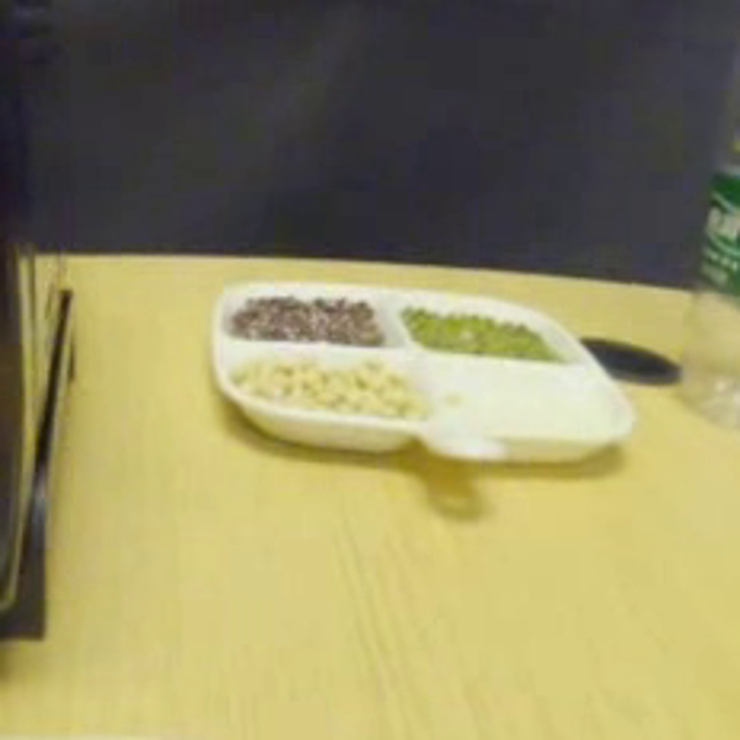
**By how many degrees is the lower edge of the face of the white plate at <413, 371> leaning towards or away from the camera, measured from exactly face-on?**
towards by 67 deg

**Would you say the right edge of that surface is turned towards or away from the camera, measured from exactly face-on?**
away

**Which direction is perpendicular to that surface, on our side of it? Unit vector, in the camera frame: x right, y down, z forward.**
(0.10, -0.91, -0.39)

